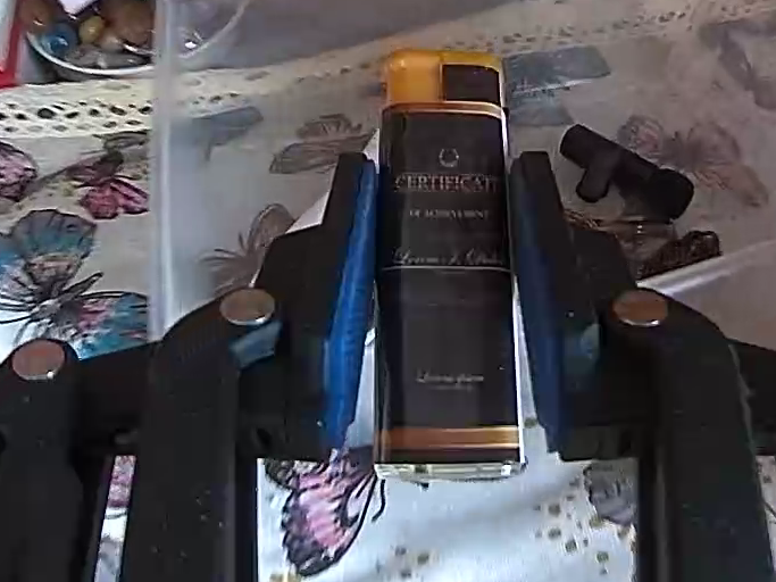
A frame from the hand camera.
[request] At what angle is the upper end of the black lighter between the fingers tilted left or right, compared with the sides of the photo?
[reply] 0 deg
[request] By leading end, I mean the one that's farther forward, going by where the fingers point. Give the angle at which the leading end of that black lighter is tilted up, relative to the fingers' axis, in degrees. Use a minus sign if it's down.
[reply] 35
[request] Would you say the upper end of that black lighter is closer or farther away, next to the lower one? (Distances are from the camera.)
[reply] farther away
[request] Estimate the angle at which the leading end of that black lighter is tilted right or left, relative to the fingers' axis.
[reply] 0 deg
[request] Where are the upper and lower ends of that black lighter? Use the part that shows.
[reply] x=447, y=50 and x=448, y=480
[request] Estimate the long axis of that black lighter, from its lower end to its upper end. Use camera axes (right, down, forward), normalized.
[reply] (0.04, -0.96, 0.27)
